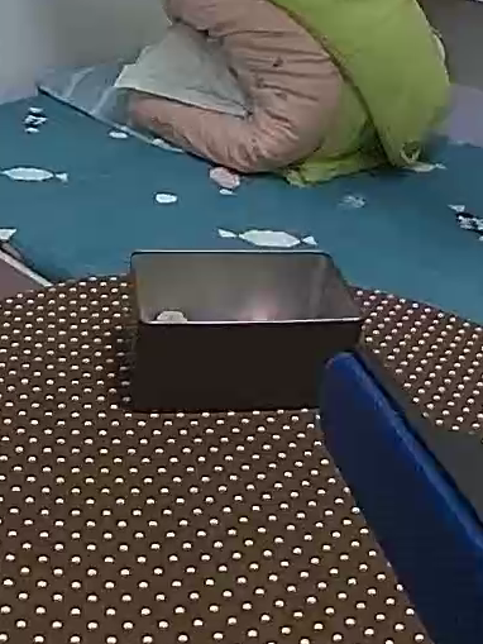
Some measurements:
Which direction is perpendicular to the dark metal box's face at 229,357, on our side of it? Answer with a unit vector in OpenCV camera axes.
[0.18, 0.53, -0.83]
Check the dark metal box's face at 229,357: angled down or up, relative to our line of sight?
down
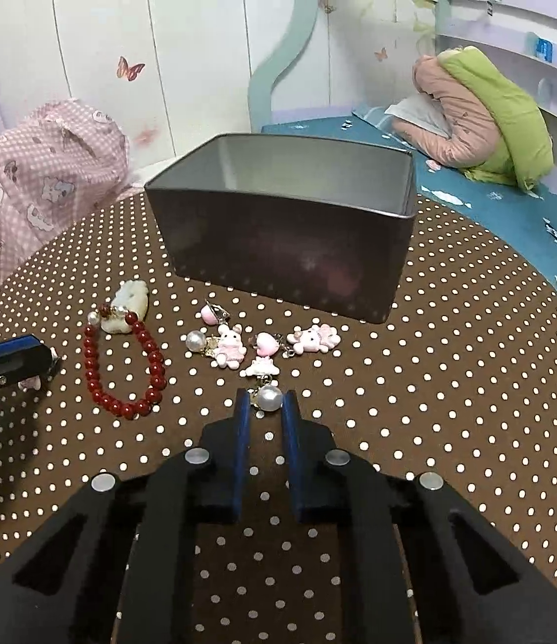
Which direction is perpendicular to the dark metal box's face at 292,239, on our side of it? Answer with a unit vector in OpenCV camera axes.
[-0.36, 0.74, -0.57]
